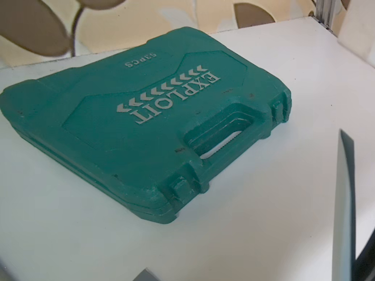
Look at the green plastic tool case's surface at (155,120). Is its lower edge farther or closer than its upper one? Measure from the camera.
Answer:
closer
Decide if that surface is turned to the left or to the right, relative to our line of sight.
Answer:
to the left
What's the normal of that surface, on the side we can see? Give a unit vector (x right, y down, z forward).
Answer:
x=-0.19, y=-0.70, z=-0.69
